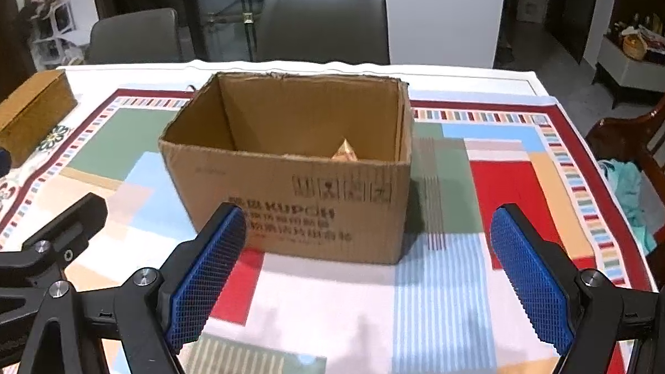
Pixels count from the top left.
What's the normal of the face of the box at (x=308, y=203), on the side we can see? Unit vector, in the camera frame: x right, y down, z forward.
(-0.16, 0.71, -0.68)
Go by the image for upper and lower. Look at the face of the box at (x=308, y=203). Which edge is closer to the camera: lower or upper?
Upper
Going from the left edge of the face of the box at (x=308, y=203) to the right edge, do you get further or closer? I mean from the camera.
Closer
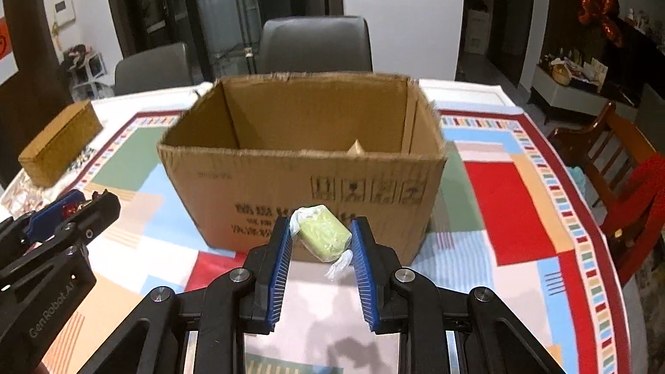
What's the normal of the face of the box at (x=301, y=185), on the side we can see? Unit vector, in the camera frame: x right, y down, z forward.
(-0.11, 0.71, -0.69)
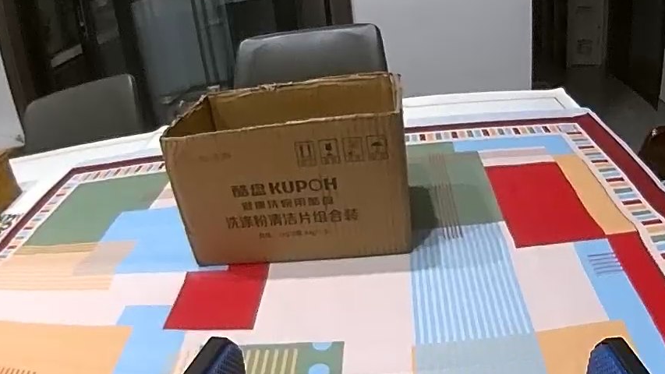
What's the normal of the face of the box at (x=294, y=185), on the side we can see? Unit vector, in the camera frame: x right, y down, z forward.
(-0.11, 0.48, -0.87)
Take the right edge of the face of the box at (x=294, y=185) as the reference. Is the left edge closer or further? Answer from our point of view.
Further
